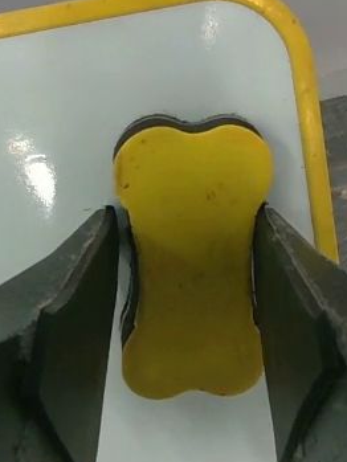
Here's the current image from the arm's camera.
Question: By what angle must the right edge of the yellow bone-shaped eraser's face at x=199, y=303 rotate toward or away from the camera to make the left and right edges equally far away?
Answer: Turn it 2 degrees toward the camera

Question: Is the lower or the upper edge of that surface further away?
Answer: Lower

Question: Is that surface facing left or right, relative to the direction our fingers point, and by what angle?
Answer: 2 degrees right

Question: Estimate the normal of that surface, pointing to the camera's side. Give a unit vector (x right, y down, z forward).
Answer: (0.00, 0.31, -0.95)

